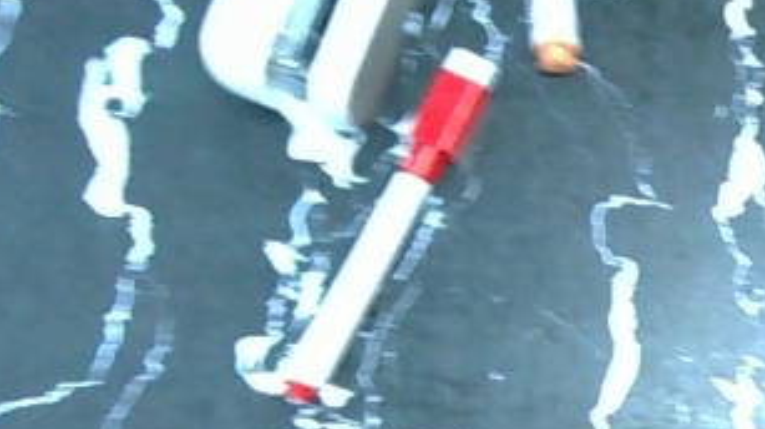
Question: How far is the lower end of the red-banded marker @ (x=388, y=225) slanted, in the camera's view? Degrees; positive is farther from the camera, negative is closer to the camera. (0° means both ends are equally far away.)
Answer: -5

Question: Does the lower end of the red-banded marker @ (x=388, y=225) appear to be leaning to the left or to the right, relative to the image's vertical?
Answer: Left.

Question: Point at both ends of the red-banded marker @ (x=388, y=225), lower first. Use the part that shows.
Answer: (x=290, y=399) and (x=484, y=58)

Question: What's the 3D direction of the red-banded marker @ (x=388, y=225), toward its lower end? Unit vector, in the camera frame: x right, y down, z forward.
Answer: x=-0.48, y=0.88, z=-0.09

